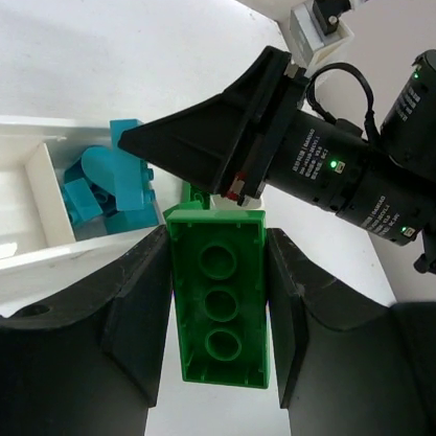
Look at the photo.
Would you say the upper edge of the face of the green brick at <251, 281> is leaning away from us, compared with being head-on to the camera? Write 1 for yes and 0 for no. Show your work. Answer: Normal (right, down, forward): (-0.26, 0.31, -0.92)
Result: 0
